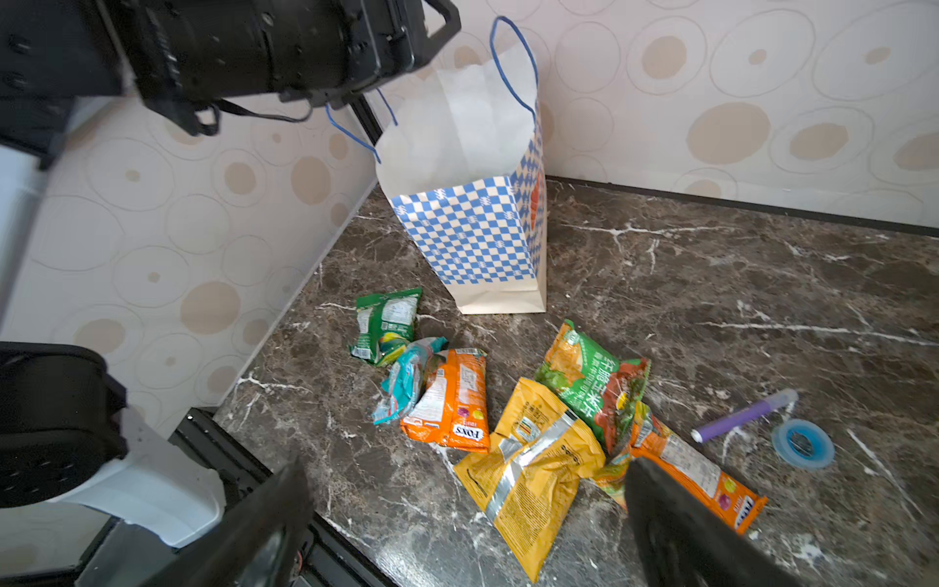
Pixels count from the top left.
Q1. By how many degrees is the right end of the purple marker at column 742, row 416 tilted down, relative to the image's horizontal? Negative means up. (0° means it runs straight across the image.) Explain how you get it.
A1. Ends: right column 796, row 391; left column 693, row 438
Result: -24

